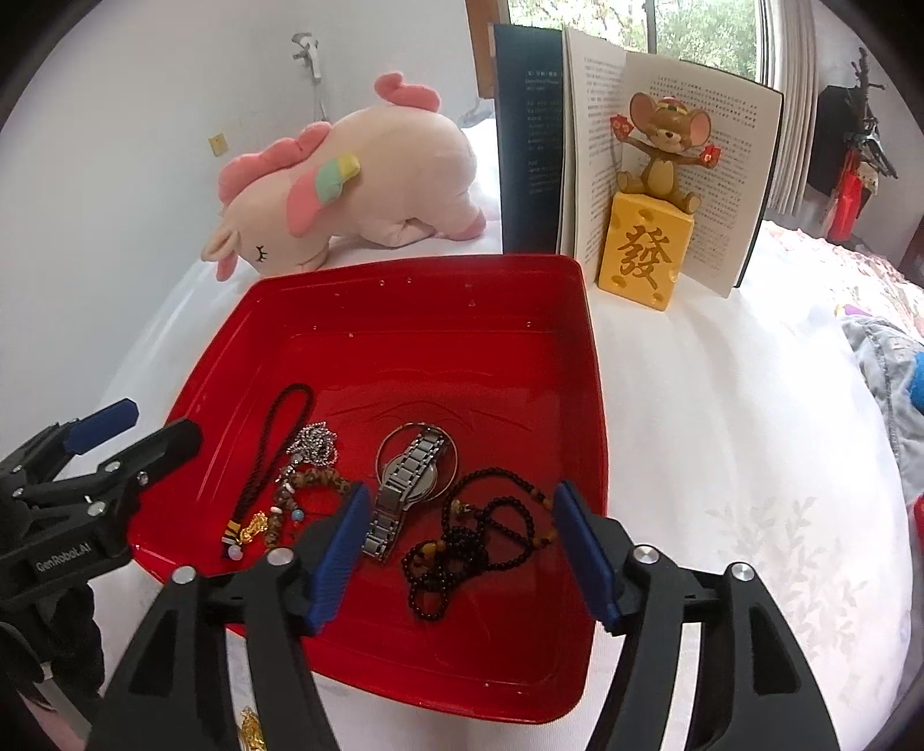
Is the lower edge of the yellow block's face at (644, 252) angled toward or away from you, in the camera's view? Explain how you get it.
Normal (right, down, forward): [-0.51, 0.64, -0.57]
Result: away

